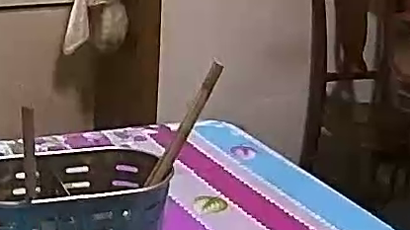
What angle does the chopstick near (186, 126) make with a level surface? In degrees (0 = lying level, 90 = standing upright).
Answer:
56 deg
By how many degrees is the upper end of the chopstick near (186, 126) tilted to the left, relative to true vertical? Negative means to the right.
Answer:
-26
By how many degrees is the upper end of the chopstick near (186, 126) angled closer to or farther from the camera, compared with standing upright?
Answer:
26 deg farther from the camera
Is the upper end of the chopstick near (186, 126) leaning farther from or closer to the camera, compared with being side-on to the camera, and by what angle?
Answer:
5 deg farther from the camera
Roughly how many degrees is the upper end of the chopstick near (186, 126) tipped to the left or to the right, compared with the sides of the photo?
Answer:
29 deg to the right
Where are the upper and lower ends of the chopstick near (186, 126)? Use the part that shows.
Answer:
(219, 63) and (150, 189)
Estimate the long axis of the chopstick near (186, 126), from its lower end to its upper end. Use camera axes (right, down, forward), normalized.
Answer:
x=0.47, y=-0.87, z=0.11
